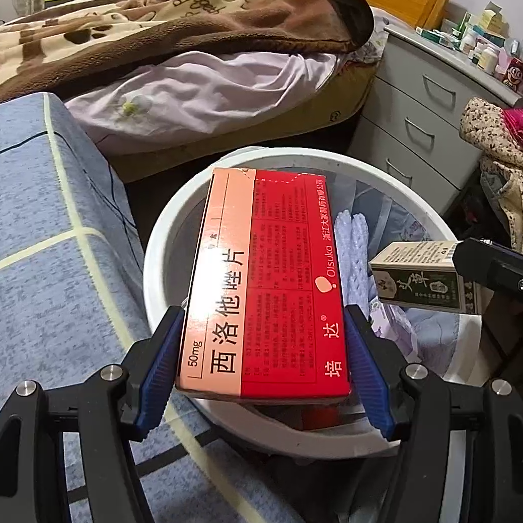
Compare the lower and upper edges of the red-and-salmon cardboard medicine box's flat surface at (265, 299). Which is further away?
Upper

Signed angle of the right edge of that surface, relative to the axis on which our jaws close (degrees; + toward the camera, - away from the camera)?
-3

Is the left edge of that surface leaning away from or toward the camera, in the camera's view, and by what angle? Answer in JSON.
{"direction": "toward", "degrees": 4}

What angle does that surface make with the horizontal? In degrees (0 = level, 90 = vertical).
5°

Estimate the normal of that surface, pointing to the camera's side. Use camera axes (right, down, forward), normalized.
(0.05, -0.53, -0.85)

